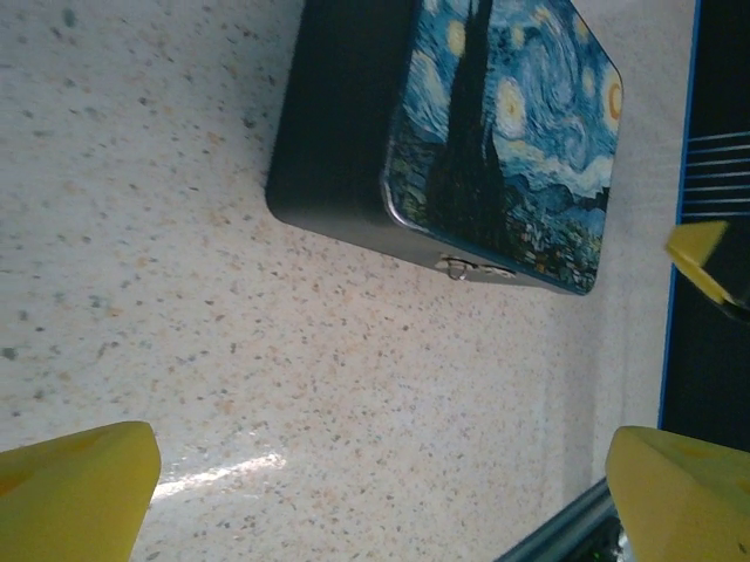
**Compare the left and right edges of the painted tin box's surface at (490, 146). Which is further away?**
Right.

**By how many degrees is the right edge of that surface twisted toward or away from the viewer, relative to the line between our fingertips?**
44 degrees away.

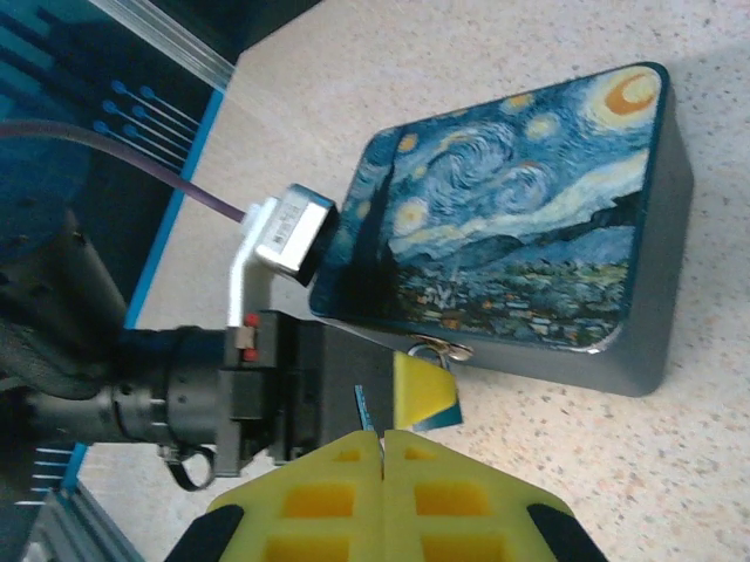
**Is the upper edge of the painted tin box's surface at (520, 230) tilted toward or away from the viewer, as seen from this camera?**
Away.

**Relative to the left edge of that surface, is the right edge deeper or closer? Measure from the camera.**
Closer.

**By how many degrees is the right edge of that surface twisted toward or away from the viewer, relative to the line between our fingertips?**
41 degrees toward.

